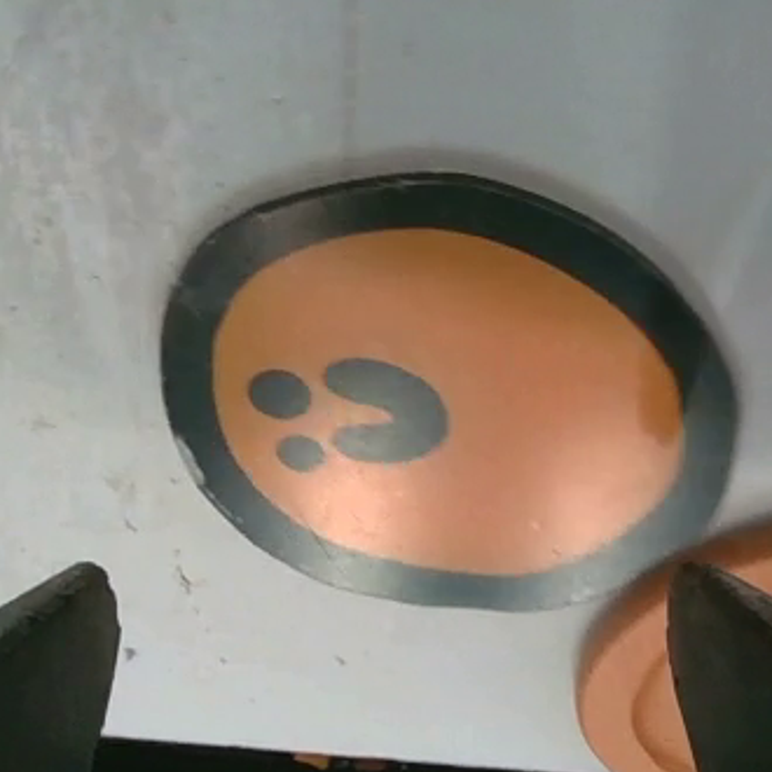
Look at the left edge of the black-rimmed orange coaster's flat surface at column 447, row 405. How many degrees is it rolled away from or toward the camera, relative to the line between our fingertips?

Away by 5 degrees

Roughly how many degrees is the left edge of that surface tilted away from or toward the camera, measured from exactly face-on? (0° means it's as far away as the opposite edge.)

Away by 3 degrees

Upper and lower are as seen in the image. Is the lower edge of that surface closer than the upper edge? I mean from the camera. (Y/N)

N

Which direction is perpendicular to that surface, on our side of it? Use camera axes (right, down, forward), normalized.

[-0.09, 0.62, -0.78]

